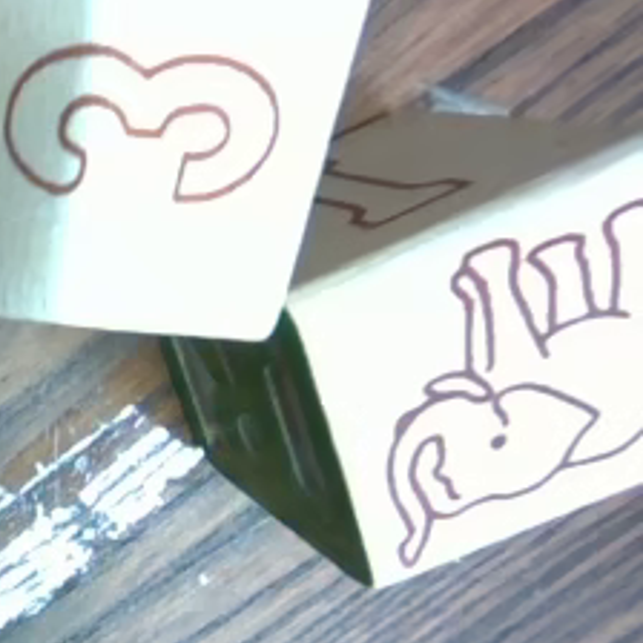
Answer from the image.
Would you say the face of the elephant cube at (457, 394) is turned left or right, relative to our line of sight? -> Right.
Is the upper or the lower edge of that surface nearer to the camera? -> The upper edge.
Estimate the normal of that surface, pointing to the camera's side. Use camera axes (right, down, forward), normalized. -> x=0.54, y=0.26, z=-0.80
